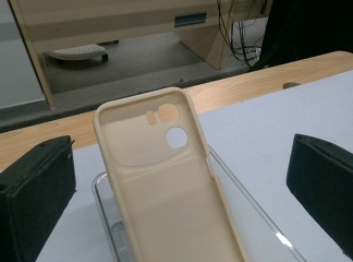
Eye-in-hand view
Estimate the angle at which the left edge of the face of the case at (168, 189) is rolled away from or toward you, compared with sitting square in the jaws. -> Toward me by 11 deg
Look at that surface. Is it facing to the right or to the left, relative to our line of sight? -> To the right
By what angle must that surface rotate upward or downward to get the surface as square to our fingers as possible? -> Turn it downward by 31 deg
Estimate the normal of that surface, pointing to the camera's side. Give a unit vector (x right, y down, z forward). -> [0.28, -0.21, -0.94]
